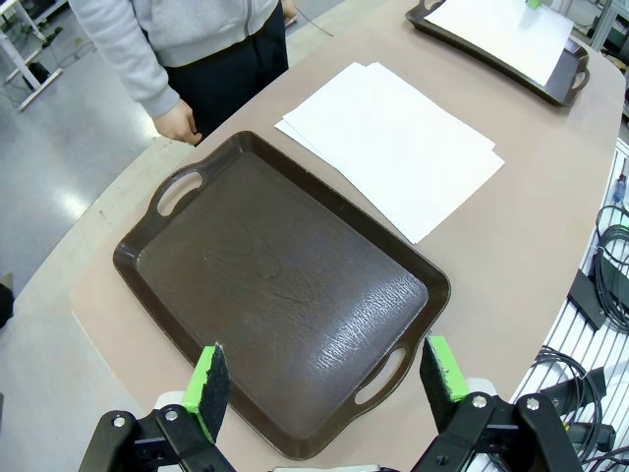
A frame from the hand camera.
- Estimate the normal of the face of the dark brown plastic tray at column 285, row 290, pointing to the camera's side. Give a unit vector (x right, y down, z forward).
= x=-0.08, y=-0.38, z=-0.92
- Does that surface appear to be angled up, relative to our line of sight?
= yes
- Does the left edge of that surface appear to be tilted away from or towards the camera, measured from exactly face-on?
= away from the camera
